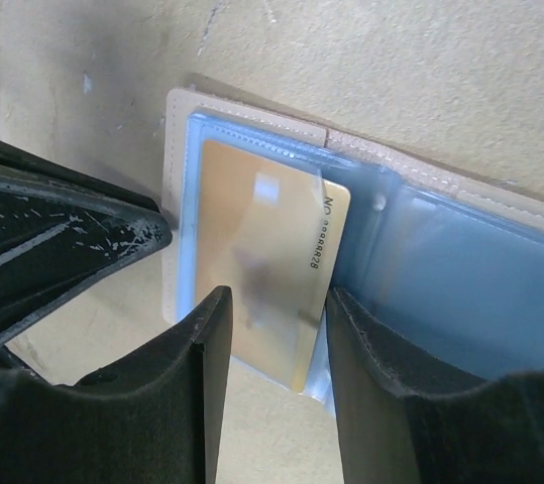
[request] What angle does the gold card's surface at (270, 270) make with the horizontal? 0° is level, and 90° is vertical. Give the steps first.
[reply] Normal (right, down, forward): x=-0.53, y=0.38, z=-0.76
Up: x=-0.52, y=0.35, z=-0.78
Result: 2 deg
